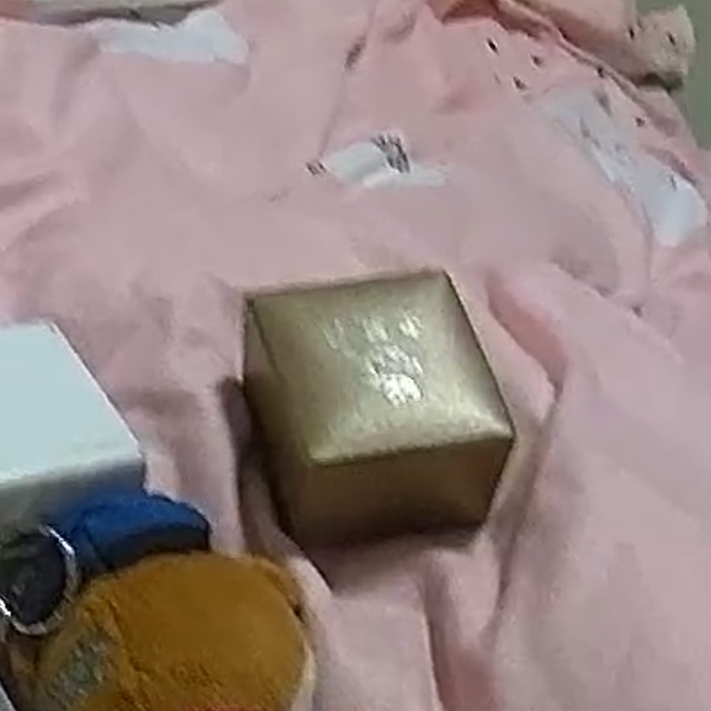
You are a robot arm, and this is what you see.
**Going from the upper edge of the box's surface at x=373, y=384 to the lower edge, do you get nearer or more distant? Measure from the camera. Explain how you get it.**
Normal (right, down, forward): [0.09, -0.58, -0.81]
Result: nearer

